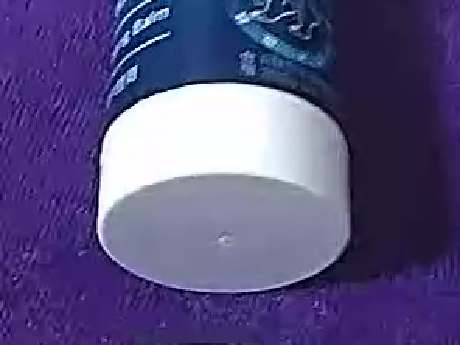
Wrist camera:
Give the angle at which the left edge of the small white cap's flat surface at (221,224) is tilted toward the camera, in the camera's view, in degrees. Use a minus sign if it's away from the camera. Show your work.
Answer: Normal (right, down, forward): (-0.04, 0.80, -0.60)
Result: -4
